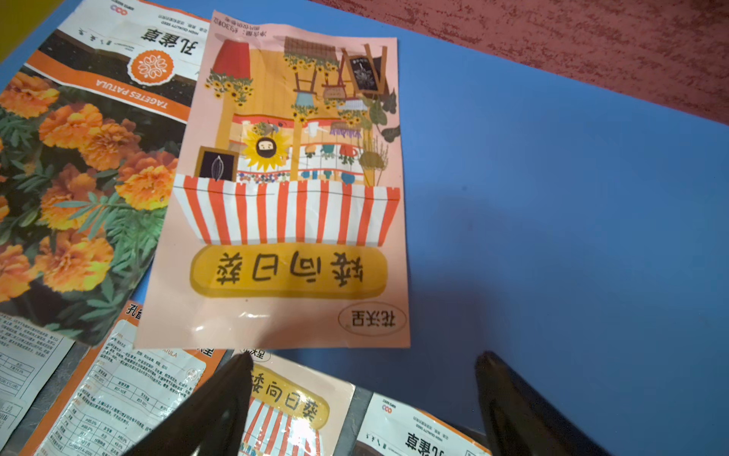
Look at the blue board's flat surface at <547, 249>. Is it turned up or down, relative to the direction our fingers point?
up
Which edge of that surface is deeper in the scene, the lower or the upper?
upper
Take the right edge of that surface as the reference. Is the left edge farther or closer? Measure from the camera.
closer
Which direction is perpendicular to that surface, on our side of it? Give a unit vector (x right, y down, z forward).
(0.07, -0.30, -0.95)
